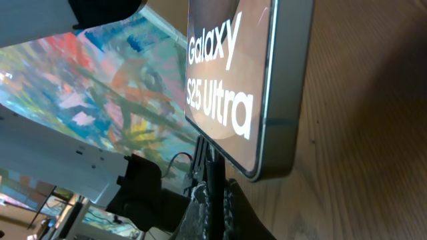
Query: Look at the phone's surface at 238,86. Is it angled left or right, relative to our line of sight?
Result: Left.
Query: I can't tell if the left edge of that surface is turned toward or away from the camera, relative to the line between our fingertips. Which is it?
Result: Away from the camera.
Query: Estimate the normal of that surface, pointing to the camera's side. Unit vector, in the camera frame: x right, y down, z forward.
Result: (-0.95, -0.02, -0.32)
